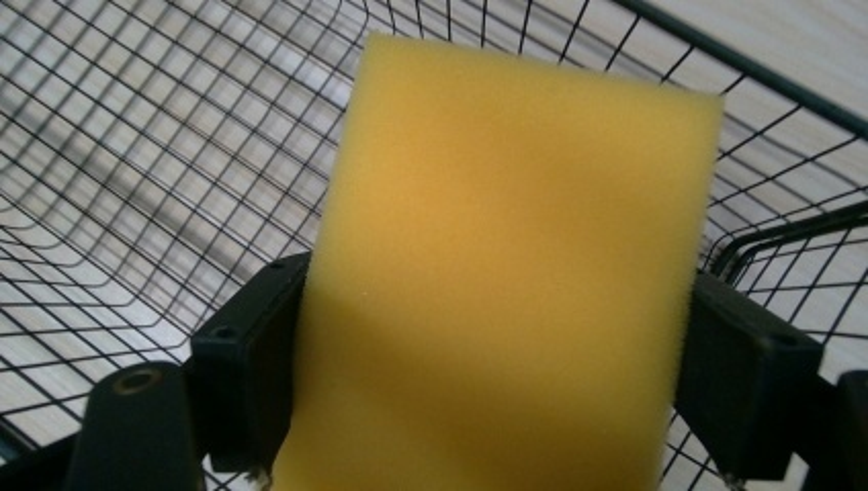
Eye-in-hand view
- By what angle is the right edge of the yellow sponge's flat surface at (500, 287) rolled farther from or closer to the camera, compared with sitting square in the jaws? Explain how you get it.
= Normal (right, down, forward): (-0.06, -0.02, -1.00)
Line between the fingertips: (1.00, 0.01, 0.01)
Result: Closer by 4 deg
